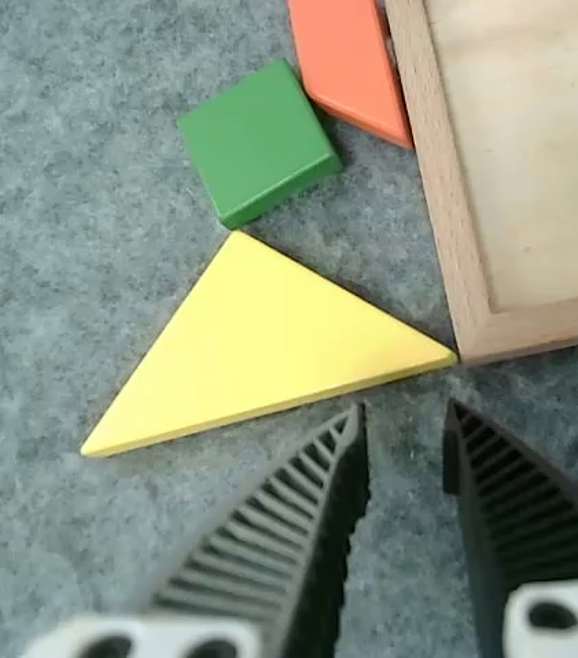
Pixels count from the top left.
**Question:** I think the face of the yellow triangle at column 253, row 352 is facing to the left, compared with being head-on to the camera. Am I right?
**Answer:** Yes.

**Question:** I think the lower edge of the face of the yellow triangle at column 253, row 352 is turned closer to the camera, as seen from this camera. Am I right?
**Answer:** Yes.

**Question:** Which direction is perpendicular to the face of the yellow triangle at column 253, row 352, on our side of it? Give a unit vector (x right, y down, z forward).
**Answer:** x=-0.34, y=-0.23, z=-0.91

